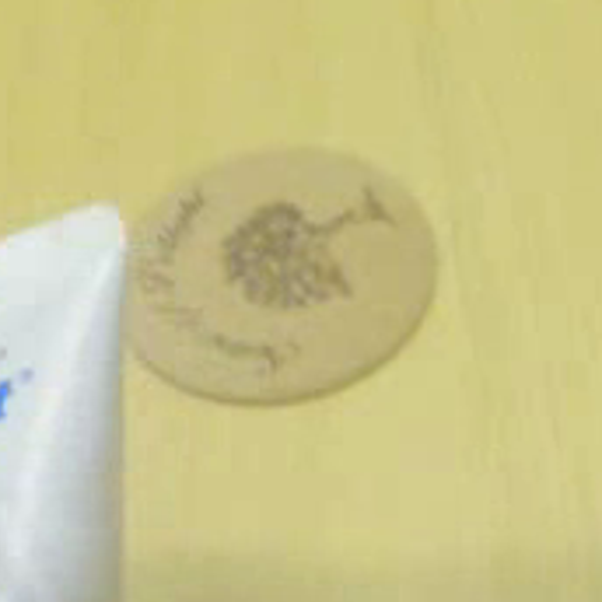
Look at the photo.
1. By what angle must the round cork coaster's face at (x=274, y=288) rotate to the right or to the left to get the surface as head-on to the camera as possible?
Turn it 10° to the right
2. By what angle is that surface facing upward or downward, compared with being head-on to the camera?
36° upward
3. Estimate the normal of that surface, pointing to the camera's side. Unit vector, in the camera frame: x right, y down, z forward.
x=-0.12, y=-0.58, z=-0.81
